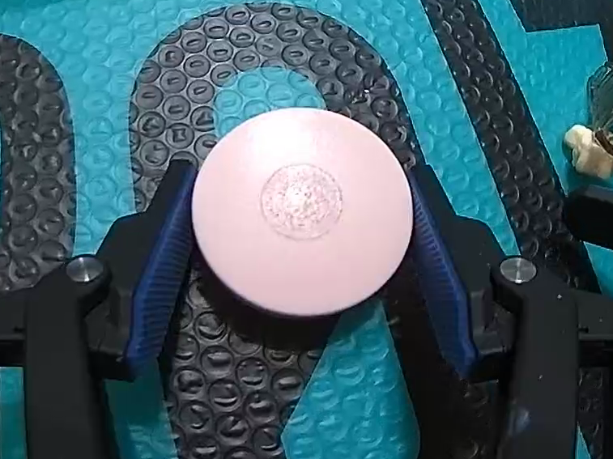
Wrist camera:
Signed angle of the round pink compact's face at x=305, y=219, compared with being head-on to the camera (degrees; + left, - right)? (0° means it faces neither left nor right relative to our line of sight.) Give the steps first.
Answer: Normal (right, down, forward): (0.10, -0.22, -0.97)
Result: -6
